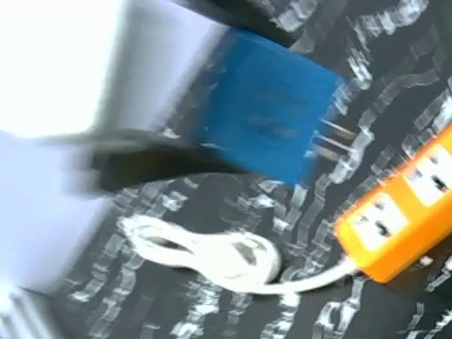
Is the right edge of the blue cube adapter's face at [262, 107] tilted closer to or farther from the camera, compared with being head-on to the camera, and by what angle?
closer by 2 degrees
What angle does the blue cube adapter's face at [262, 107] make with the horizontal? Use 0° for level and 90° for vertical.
52 degrees
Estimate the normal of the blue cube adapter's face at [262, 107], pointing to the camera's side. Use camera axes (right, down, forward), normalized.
x=-0.10, y=0.07, z=-0.99
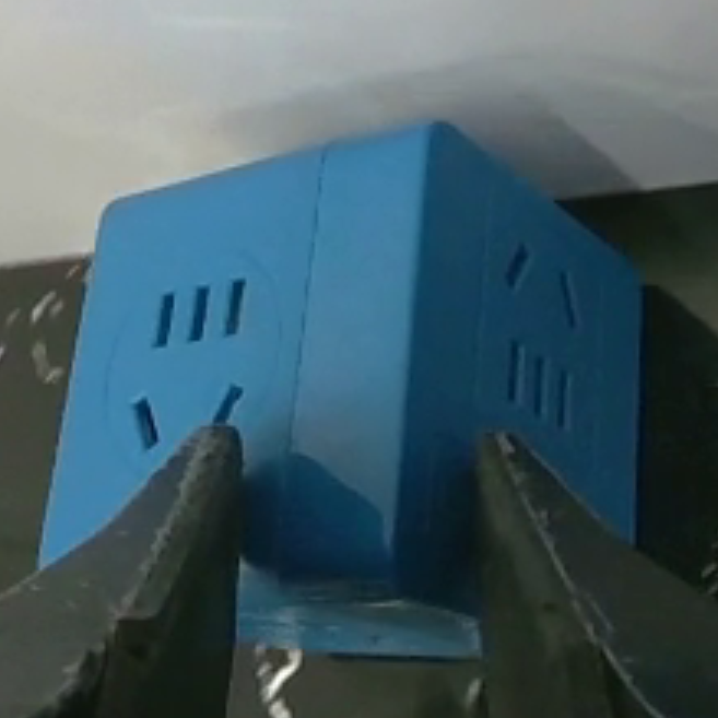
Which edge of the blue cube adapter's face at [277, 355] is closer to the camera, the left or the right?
right
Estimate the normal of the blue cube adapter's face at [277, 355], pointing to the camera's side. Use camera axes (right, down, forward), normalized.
x=-0.59, y=-0.30, z=-0.75
